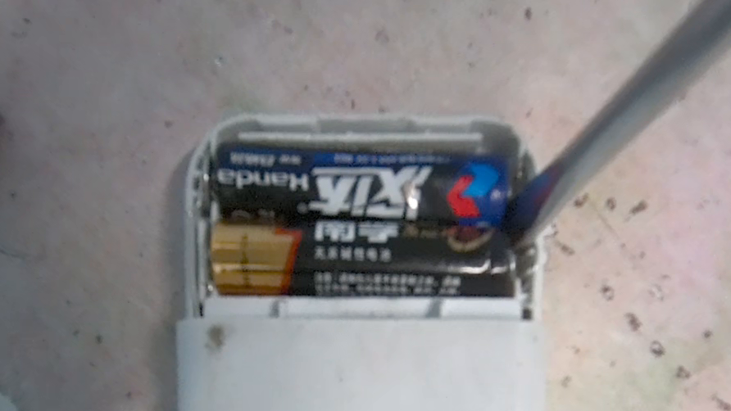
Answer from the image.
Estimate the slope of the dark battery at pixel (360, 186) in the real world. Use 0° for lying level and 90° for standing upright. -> 1 deg
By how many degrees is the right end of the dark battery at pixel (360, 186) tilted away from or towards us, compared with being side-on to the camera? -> towards by 3 deg
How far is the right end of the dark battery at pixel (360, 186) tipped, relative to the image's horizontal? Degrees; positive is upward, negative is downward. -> -1
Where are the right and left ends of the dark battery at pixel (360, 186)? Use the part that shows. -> (508, 189) and (211, 183)
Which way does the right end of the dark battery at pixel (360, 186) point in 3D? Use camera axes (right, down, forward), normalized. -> x=1.00, y=0.02, z=-0.04
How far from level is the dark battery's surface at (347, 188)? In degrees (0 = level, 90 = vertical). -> 4 deg
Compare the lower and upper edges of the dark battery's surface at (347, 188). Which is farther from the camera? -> upper
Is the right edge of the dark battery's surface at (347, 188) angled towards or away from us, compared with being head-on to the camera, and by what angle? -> towards by 4 deg
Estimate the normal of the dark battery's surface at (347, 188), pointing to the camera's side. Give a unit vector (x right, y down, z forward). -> x=-0.04, y=-0.25, z=-0.97
